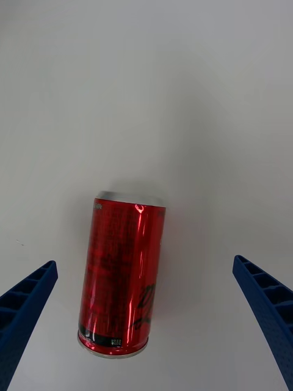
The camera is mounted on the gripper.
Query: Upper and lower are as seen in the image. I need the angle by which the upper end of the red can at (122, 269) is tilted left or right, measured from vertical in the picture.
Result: right by 7 degrees
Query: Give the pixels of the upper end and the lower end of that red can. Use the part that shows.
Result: (130, 194) and (111, 358)
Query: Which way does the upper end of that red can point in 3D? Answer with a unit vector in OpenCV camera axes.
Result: (0.11, -0.99, 0.03)
